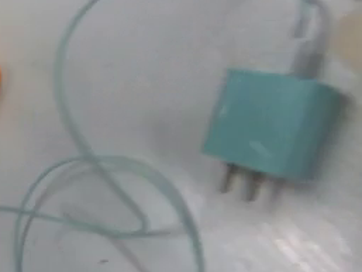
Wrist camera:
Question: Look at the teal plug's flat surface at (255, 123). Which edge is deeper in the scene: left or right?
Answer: left

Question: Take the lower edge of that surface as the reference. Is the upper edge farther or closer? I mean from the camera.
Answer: farther

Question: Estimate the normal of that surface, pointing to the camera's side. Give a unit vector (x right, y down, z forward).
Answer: (-0.52, -0.14, -0.84)

